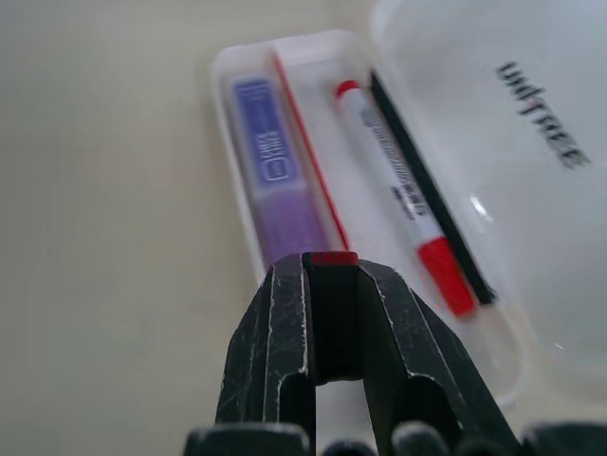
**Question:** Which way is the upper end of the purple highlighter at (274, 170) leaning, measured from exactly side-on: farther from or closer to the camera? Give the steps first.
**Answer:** Ends: upper (248, 76); lower (298, 258)
Axis, lower to upper (right, down, forward): [-0.26, -0.89, 0.38]
Result: farther

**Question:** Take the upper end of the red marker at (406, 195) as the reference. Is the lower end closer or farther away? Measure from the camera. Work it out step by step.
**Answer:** Ends: lower (469, 313); upper (344, 81)
Axis, upper to lower (right, down, forward): [0.33, 0.85, -0.41]
Result: closer

